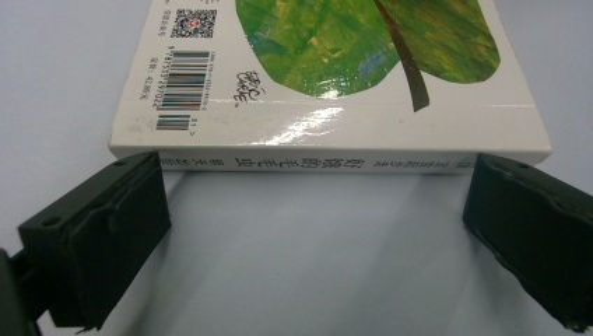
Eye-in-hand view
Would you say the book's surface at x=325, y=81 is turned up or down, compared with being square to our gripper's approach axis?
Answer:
up
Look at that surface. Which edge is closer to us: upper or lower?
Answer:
lower
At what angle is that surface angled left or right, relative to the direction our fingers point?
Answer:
right by 1 degree
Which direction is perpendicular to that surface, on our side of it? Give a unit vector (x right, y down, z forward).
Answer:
x=0.01, y=-0.37, z=-0.93
